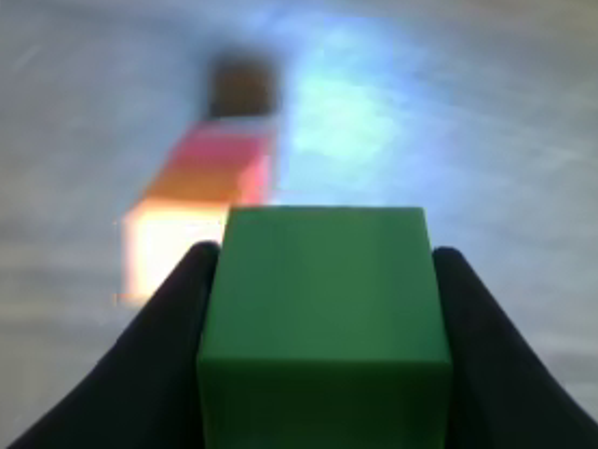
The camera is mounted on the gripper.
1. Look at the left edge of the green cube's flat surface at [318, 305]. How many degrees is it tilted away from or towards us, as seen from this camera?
1 degree away.
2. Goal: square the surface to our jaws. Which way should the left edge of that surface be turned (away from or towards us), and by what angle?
Turn it 2 degrees away from us.
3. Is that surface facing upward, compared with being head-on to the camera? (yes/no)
Yes.
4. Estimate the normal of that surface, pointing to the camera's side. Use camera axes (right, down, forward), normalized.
[-0.02, -0.78, -0.63]
